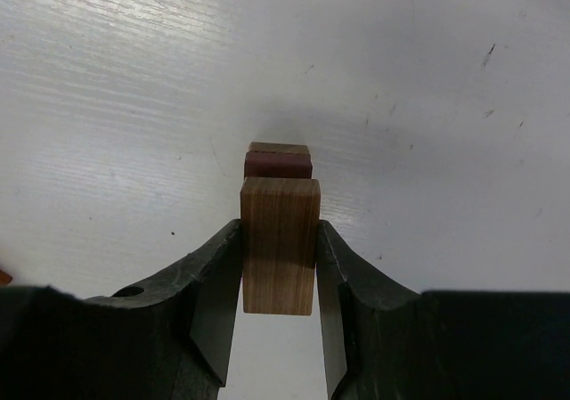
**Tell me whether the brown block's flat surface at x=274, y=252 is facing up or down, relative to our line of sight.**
down

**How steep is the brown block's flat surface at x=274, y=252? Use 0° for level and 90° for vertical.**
5°

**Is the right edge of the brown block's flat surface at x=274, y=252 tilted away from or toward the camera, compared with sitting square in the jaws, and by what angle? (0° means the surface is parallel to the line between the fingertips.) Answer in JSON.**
{"direction": "none", "degrees": 0}

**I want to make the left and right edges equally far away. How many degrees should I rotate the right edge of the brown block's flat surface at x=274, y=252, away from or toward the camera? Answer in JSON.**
{"turn": "away", "degrees": 4}

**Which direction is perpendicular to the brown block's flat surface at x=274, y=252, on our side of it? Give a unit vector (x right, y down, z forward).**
(-0.03, 0.40, -0.92)

